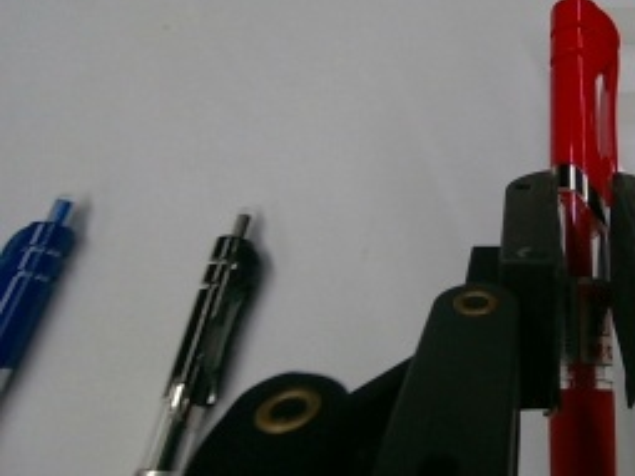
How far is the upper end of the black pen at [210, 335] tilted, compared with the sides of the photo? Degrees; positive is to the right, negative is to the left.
20

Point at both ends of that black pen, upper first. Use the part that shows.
[251, 216] and [160, 475]

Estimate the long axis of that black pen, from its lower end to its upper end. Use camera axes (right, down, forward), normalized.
x=0.24, y=-0.93, z=0.27

